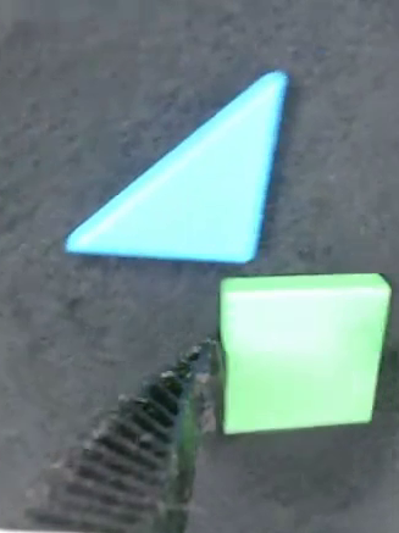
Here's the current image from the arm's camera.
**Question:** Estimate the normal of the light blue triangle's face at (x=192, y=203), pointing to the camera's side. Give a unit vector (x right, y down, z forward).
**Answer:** [0.08, 0.36, -0.93]

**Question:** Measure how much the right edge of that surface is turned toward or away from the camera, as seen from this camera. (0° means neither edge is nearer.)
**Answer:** 4 degrees away from the camera

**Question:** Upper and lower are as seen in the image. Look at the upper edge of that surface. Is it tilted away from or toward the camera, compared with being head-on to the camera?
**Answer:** toward the camera

